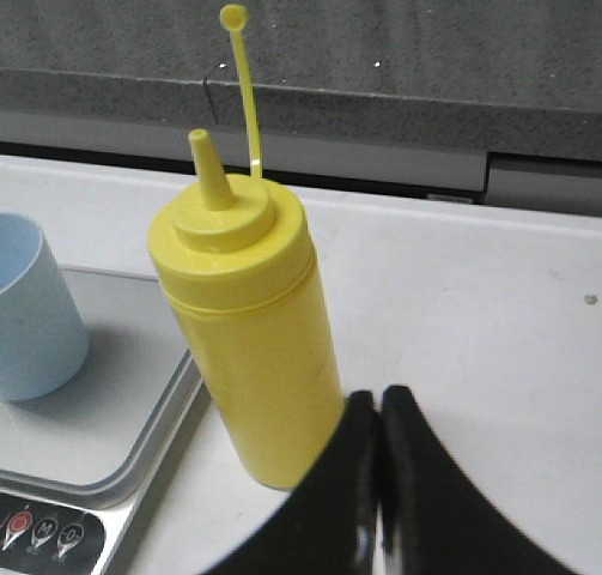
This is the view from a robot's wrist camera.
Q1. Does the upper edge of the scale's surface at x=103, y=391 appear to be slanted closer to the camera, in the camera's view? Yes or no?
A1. no

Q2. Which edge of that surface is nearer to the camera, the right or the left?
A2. the right edge

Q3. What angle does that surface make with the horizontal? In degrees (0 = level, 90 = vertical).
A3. 1 degree

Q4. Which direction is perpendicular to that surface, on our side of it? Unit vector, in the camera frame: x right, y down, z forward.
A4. (-0.12, -0.71, -0.69)

